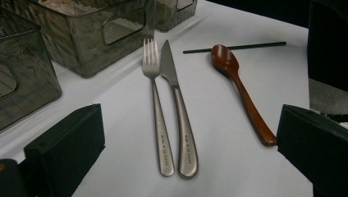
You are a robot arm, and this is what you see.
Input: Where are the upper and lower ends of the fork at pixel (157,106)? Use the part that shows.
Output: (146,38) and (168,176)
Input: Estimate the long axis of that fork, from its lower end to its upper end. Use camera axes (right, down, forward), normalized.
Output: x=-0.18, y=-0.71, z=0.68
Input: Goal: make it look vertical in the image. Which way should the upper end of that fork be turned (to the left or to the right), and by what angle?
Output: Turn it right by 9 degrees
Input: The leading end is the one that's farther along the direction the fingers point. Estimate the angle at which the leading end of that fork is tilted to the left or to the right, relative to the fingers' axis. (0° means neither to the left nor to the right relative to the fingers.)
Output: Left by 12 degrees
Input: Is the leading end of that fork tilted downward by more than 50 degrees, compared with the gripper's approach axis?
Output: No
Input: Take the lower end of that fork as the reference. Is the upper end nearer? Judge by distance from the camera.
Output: No
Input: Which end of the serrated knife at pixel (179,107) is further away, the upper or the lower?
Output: Upper
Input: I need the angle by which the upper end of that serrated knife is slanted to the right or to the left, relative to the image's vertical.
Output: Left by 13 degrees
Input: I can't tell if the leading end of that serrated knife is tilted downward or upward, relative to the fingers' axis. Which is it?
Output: Up
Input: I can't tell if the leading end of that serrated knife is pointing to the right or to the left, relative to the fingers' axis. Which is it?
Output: Left
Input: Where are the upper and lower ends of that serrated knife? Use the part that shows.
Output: (163,41) and (195,177)
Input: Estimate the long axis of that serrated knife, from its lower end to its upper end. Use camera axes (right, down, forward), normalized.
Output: x=-0.16, y=-0.71, z=0.68
